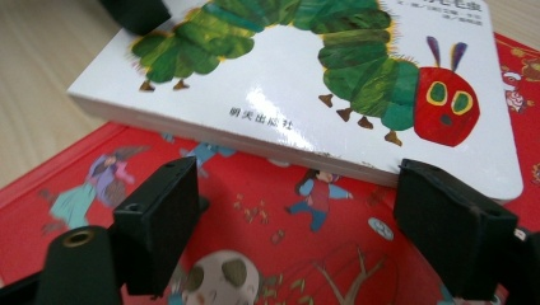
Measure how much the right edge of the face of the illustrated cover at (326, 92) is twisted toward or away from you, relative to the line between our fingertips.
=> Away by 1 degree.
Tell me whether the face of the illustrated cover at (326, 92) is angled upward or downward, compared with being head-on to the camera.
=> Up.
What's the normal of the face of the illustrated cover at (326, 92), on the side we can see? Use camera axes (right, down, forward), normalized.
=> (0.02, -0.50, -0.87)
